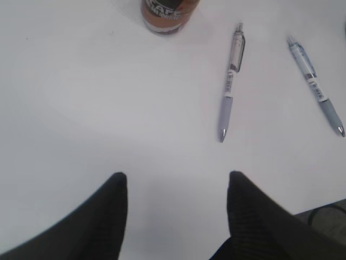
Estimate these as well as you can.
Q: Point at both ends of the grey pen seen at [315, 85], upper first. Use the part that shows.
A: [289, 36] and [342, 137]
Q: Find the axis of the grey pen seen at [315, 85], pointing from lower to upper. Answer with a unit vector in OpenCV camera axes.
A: [-0.49, -0.87, -0.07]
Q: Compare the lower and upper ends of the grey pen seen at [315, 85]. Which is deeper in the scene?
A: lower
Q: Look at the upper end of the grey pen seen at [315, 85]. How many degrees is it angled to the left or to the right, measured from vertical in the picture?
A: 28 degrees left
